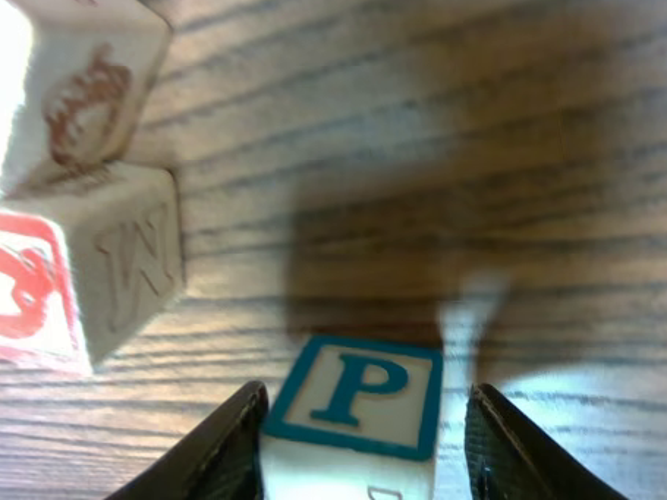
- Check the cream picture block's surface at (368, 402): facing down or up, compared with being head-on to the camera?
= up
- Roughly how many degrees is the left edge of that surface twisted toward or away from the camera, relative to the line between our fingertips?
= toward by 2 degrees
